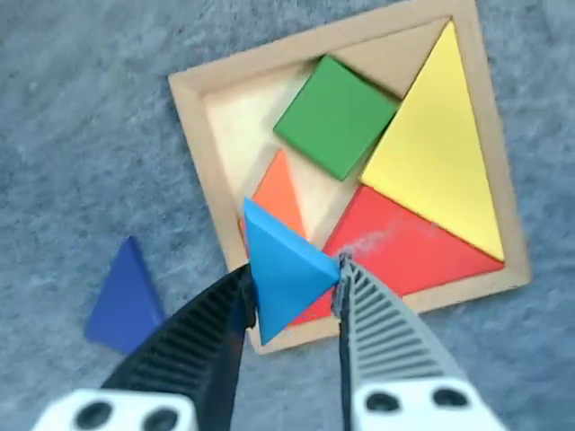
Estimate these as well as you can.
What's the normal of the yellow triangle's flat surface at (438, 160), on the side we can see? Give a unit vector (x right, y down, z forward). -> x=-0.01, y=0.11, z=-0.99
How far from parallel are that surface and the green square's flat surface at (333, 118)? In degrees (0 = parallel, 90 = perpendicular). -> 3°
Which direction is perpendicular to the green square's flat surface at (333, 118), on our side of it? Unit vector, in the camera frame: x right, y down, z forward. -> x=-0.06, y=0.13, z=-0.99
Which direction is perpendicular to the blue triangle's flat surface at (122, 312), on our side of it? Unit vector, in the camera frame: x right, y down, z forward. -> x=-0.06, y=0.05, z=-1.00
